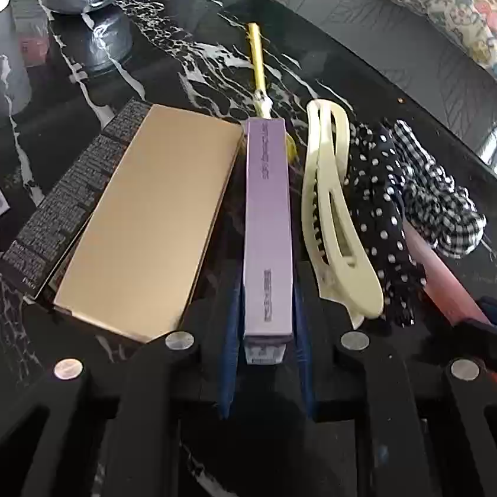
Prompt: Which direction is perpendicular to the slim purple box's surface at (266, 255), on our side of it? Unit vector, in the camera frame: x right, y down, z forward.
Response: [0.03, -0.44, -0.90]

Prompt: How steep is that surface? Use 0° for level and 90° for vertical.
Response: 6 degrees.

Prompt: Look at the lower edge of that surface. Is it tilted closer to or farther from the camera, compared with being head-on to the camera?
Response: Closer to the camera.

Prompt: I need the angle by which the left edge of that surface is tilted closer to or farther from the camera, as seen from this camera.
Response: Closer to the camera by 5 degrees.

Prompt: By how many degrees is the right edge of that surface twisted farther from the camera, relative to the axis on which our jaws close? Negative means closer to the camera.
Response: 3

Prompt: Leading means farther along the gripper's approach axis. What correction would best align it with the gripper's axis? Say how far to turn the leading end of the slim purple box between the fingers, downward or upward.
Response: Turn it downward by 38 degrees.

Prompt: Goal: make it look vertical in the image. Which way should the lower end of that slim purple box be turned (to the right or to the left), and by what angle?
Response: Turn it to the left by 1 degree.

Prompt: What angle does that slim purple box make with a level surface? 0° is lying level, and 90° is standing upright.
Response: 0 degrees.

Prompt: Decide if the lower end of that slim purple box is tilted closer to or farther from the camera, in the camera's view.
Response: Closer to the camera.

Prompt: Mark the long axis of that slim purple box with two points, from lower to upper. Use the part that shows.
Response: (270, 364) and (264, 117)

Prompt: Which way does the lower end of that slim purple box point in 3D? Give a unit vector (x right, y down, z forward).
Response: [0.00, 0.90, -0.43]

